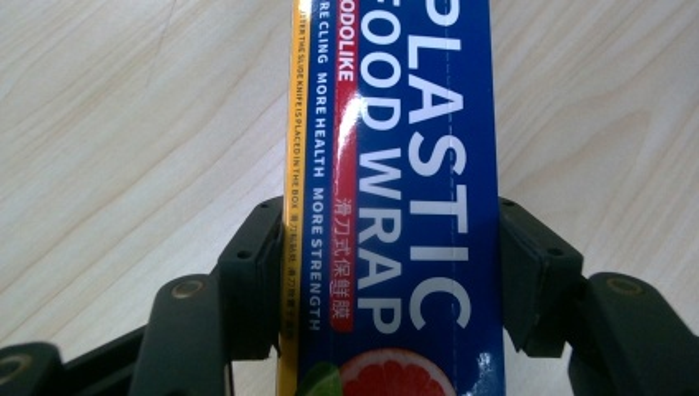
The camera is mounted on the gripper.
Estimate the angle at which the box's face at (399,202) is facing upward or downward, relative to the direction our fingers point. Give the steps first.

Normal (right, down, forward): x=0.03, y=-0.20, z=-0.98
Fingers: x=0.00, y=-0.32, z=0.95
Result: Upward by 30°.

